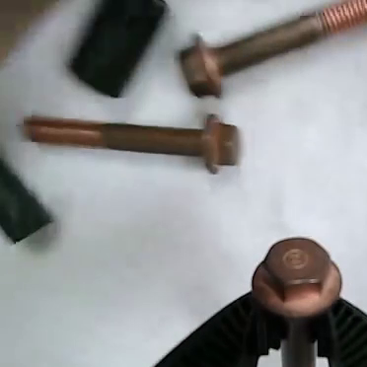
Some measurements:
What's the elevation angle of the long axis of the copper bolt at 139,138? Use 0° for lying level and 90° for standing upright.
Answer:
3 degrees
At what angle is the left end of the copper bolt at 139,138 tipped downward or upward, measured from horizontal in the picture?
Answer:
4 degrees up
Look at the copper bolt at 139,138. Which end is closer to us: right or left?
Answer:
Right
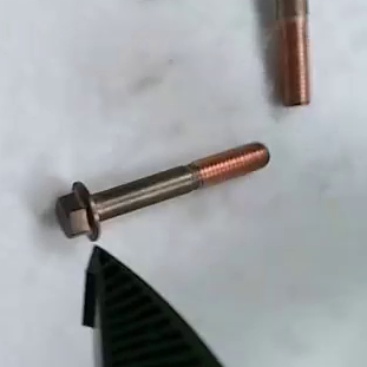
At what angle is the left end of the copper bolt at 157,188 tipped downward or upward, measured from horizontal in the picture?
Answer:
19 degrees down
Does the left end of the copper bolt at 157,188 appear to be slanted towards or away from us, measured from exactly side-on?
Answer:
Towards
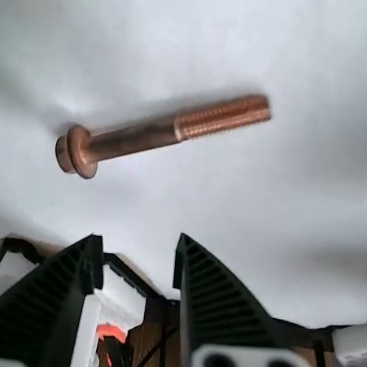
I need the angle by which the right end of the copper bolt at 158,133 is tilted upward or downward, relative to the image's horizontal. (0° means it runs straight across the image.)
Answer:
14 degrees up
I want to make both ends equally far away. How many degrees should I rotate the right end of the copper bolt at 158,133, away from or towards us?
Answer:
Turn it 15 degrees away from us
